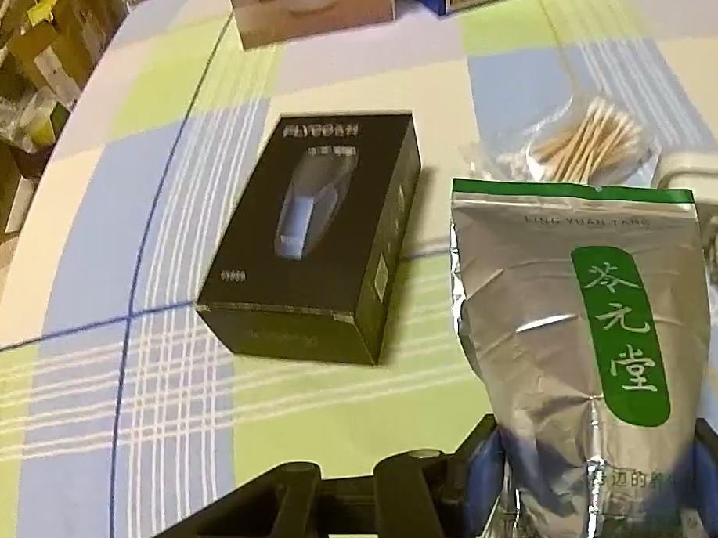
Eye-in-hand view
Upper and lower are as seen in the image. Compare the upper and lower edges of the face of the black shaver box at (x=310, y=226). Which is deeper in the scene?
The upper edge

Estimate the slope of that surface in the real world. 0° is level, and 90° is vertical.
1°

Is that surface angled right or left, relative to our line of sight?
Left

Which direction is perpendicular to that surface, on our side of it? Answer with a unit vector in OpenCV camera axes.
x=-0.22, y=-0.59, z=-0.78

